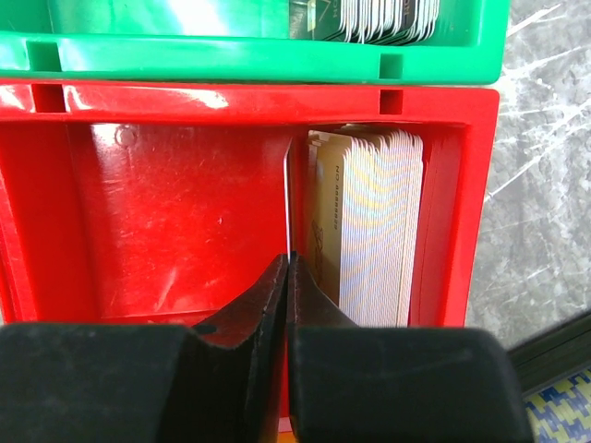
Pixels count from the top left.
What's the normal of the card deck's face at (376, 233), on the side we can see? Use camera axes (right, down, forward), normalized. x=0.13, y=0.28, z=-0.95
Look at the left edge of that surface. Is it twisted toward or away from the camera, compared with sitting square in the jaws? Toward
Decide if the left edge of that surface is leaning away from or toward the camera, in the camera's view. Toward
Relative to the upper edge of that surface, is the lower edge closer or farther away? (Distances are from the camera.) Farther away
